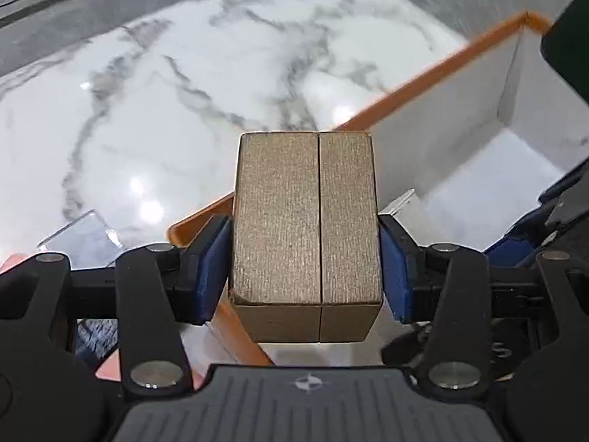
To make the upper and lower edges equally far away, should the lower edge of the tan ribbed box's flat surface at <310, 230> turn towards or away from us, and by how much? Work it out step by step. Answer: Normal (right, down, forward): x=-0.05, y=-0.39, z=-0.92
Result: Turn it 22 degrees away from us.
